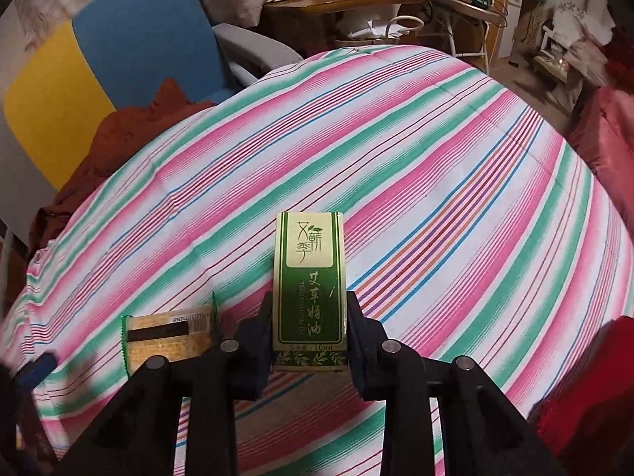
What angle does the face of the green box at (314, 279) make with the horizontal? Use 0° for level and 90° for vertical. 8 deg
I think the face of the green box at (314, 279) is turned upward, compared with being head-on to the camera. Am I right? yes
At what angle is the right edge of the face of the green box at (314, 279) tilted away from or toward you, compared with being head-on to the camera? 0 deg
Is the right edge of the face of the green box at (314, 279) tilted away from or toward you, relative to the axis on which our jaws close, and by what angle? toward me by 2 deg
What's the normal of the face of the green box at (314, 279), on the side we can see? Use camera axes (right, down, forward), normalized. [0.00, -0.39, -0.92]
